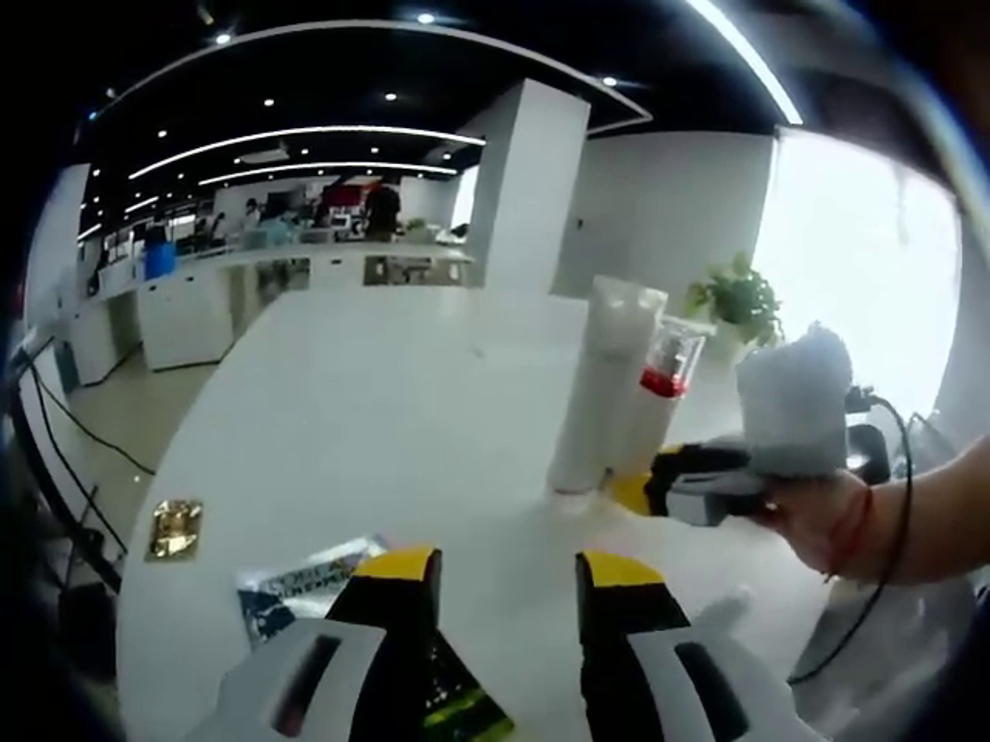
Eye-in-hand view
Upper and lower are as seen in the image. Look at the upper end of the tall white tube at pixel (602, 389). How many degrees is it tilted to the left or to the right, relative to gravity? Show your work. Ends: upper (631, 282); lower (567, 495)
Axis, lower to upper (right, down, forward): [0.14, -0.92, -0.37]
Up: [0.14, -0.90, -0.40]
Result: 1 deg to the left
